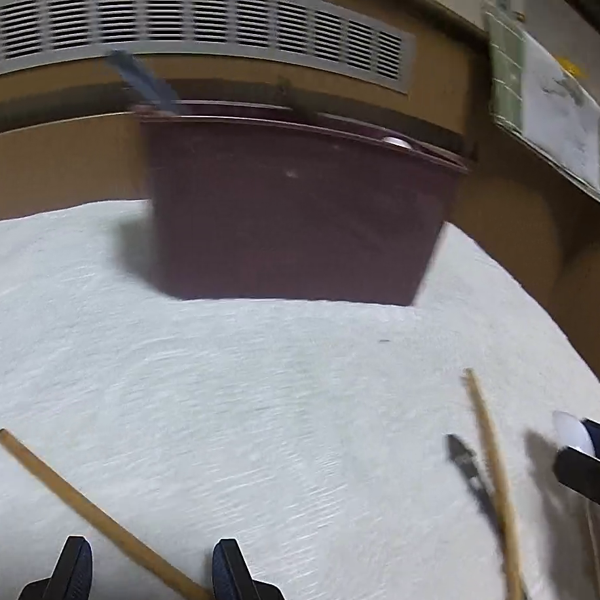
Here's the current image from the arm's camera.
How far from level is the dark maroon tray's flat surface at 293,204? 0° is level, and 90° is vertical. 90 degrees
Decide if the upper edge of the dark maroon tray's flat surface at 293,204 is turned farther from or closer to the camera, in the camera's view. Closer
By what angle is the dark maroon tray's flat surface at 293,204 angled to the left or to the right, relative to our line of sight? 19 degrees right
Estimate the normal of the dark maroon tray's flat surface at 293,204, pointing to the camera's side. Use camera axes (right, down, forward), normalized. x=0.29, y=0.57, z=-0.77
